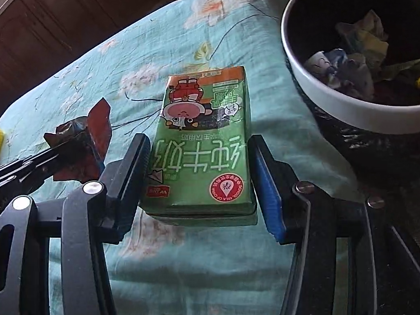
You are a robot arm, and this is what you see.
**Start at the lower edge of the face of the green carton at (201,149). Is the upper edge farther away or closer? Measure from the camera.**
farther away

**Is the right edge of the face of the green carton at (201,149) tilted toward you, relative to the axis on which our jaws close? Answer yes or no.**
yes

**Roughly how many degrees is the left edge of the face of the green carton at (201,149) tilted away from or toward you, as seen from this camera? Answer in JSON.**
{"direction": "away", "degrees": 14}

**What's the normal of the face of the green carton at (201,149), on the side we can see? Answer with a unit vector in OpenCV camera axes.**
[-0.18, -0.46, -0.87]

